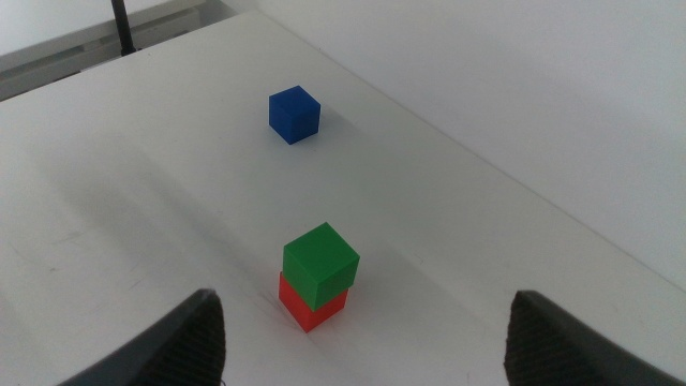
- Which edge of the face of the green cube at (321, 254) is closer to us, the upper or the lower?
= lower
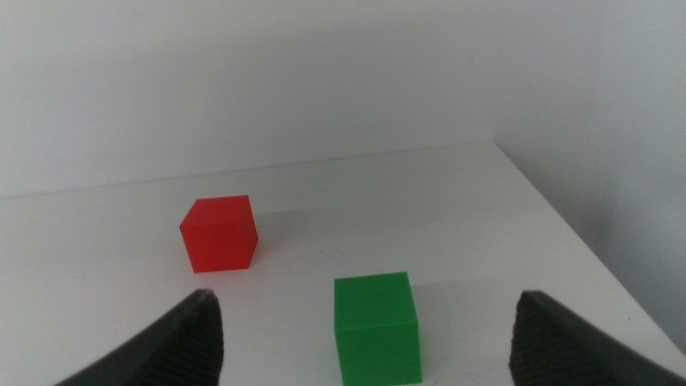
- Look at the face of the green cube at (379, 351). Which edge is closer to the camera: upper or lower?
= upper
